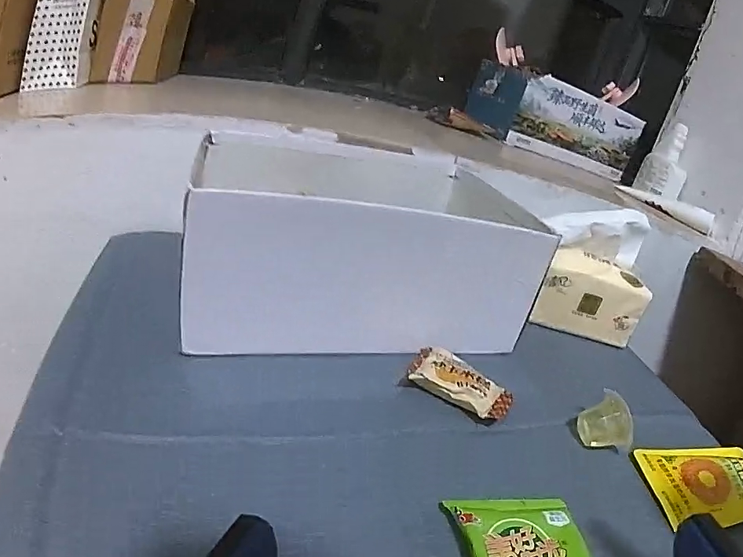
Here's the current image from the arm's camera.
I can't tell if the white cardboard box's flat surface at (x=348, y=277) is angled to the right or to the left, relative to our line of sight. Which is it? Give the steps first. Normal (right, down, forward): x=0.27, y=0.48, z=-0.84
Result: Right
